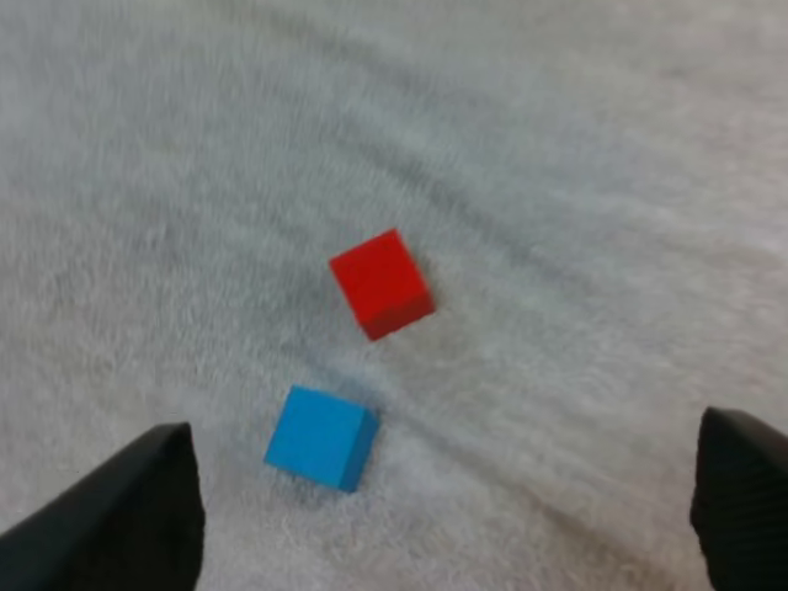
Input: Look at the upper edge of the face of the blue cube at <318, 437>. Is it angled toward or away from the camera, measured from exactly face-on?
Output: Away
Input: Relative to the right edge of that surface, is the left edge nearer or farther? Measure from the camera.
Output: Farther
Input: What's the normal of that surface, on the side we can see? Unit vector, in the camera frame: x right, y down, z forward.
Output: (-0.10, -0.36, -0.93)
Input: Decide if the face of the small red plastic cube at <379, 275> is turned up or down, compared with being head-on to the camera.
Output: Up
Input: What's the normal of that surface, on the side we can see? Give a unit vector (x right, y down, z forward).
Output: (-0.08, -0.28, -0.96)
